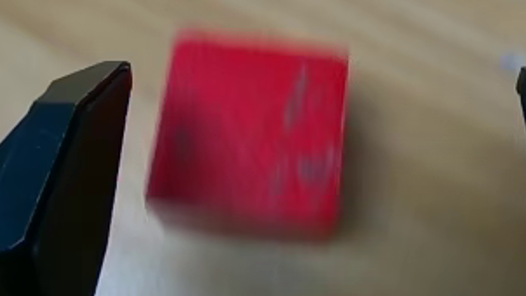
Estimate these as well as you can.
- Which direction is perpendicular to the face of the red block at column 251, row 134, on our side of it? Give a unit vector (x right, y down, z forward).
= (0.01, -0.27, -0.96)
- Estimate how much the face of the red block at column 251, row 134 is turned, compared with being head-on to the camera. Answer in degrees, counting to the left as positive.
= 0
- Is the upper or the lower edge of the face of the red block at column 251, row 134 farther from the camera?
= The upper edge
